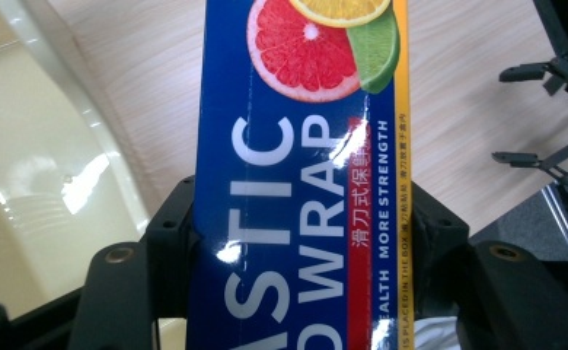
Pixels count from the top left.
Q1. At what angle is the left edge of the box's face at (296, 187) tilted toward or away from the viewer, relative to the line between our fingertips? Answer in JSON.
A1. {"direction": "toward", "degrees": 1}

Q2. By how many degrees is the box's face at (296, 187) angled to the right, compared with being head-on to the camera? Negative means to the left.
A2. 7

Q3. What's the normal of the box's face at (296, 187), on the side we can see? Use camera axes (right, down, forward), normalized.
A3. x=0.08, y=-0.12, z=-0.99

